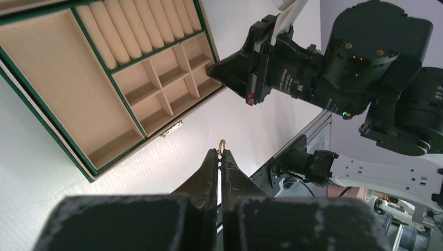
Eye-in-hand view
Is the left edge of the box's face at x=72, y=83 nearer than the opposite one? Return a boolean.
true
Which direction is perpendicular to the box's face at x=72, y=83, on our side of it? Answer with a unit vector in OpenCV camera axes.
(0.68, 0.23, -0.69)
